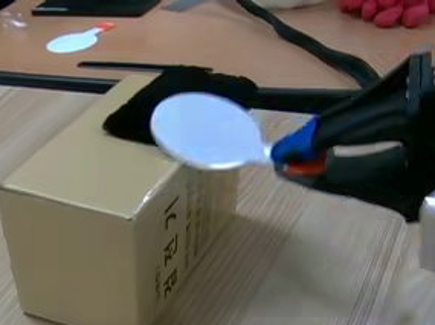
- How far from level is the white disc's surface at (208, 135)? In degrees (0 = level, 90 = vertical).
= 20 degrees.
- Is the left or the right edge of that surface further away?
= Right.
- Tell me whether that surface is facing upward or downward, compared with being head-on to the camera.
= Up.
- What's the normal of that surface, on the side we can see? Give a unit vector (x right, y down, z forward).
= x=0.27, y=-0.72, z=-0.64
